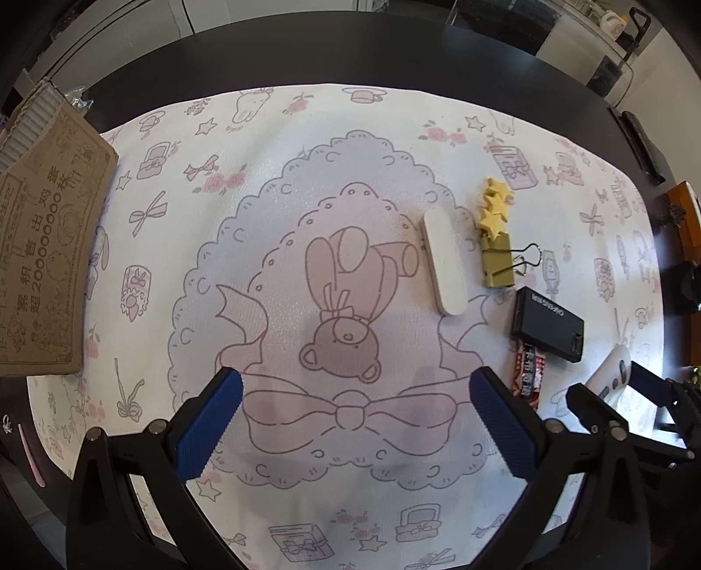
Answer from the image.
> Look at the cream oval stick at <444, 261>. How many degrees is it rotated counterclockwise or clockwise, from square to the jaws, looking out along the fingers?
9 degrees counterclockwise.
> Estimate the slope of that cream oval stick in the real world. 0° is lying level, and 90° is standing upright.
0 degrees.
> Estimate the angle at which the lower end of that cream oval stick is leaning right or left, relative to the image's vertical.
12 degrees right.
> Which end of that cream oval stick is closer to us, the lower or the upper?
Lower.
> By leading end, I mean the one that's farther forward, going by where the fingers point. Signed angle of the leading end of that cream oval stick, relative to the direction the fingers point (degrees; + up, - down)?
66
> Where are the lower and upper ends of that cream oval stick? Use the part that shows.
<454, 315> and <432, 207>
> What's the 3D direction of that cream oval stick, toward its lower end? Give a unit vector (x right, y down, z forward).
x=0.14, y=0.97, z=-0.18
